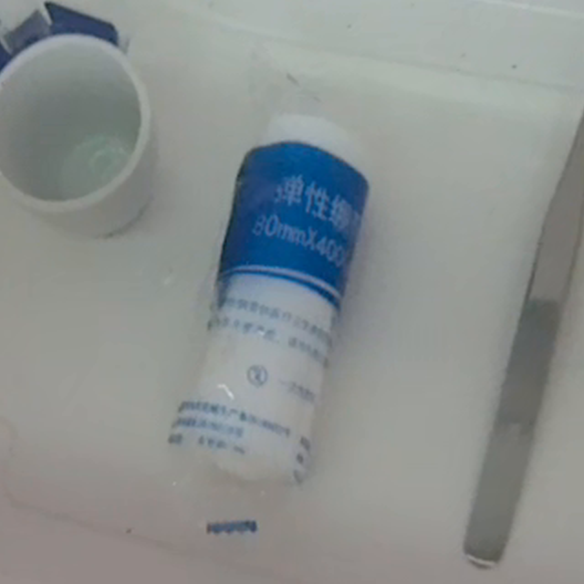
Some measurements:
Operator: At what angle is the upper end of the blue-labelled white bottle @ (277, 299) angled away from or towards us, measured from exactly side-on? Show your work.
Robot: Ends: upper (317, 115); lower (238, 479)
Axis, lower to upper (right, down, forward): (0.21, -0.93, 0.29)
Result: away from us by 17°
